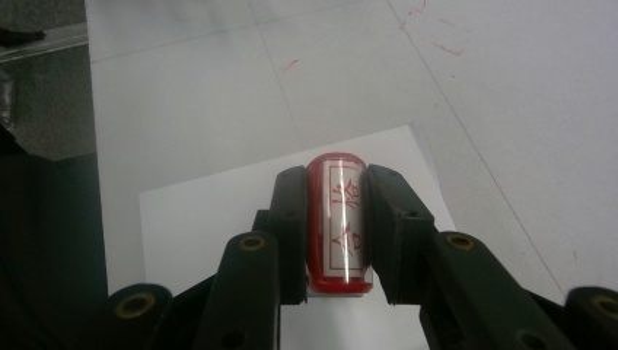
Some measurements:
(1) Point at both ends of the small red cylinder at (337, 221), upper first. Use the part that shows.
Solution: (334, 153) and (340, 293)
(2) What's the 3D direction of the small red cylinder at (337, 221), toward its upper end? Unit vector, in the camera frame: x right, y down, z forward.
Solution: [-0.01, -0.93, 0.38]
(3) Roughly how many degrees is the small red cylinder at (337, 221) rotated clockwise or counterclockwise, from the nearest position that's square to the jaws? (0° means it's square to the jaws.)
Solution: 1° counterclockwise
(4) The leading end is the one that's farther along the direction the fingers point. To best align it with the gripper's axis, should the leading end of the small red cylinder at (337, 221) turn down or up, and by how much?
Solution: turn it 50° down
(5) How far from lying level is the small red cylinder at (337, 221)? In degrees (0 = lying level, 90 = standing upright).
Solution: 1°
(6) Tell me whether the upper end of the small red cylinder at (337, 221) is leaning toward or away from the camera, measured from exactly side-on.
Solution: away from the camera
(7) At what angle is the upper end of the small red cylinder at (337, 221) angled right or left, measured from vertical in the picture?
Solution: 3° left
